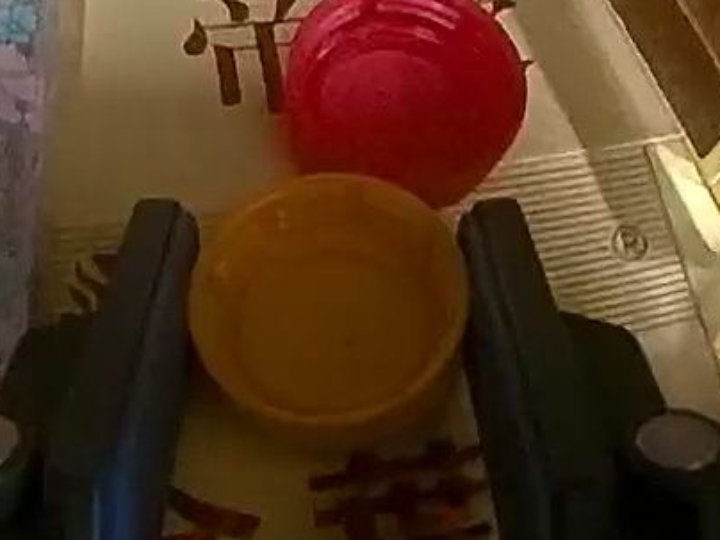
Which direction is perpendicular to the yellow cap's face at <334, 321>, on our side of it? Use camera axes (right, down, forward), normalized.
x=0.02, y=-0.14, z=-0.99

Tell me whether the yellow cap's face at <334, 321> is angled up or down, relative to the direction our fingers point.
Up

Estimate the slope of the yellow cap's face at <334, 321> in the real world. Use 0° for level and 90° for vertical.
17 degrees

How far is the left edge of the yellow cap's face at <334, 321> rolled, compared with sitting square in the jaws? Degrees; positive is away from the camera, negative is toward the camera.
1

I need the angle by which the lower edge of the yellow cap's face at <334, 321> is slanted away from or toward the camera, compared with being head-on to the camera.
5 degrees toward

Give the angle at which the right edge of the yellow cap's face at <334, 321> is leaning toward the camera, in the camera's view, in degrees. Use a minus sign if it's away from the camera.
0

